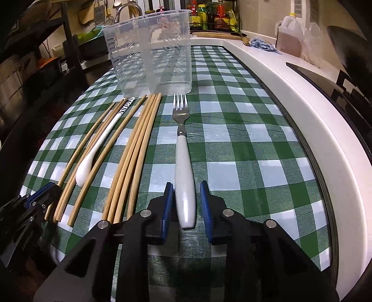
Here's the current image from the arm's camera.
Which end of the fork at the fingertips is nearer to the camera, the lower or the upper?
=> the lower end
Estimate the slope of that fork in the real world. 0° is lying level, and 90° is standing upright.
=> 4°
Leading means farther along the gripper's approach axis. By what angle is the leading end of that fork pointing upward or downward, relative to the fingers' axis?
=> 33° upward
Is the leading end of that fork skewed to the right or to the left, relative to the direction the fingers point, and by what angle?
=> 3° to the left
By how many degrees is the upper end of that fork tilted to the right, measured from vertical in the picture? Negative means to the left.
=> -3
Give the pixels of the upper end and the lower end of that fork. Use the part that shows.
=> 180,92 and 186,228
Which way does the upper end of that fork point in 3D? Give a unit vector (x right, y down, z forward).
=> x=-0.05, y=-0.73, z=0.68
